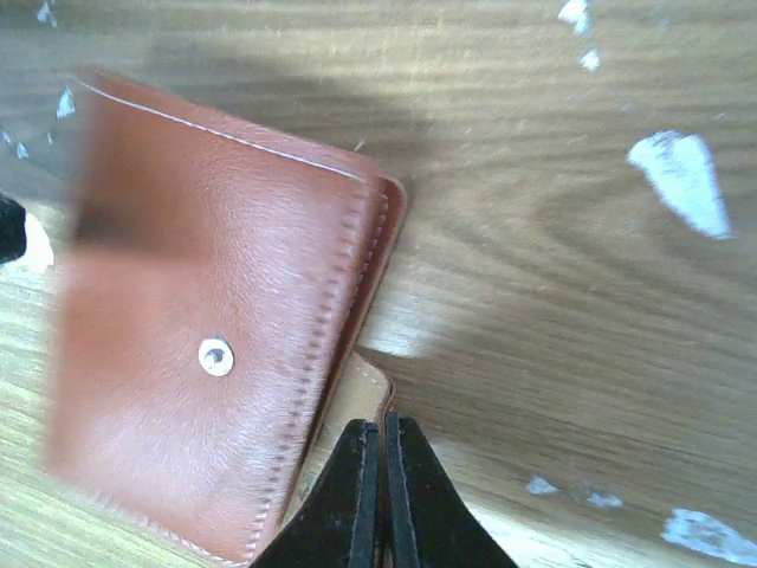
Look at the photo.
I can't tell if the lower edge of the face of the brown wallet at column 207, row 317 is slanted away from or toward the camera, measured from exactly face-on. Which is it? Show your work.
Normal (right, down, forward): x=-0.25, y=0.14, z=-0.96
Result: Away from the camera.
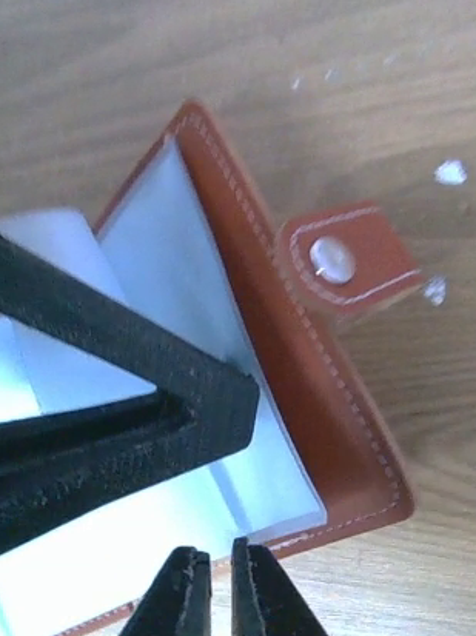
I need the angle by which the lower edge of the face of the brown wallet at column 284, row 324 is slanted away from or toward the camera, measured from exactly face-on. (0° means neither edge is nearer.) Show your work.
Normal (right, down, forward): x=-0.65, y=0.16, z=-0.74
Result: Away from the camera by 12°.
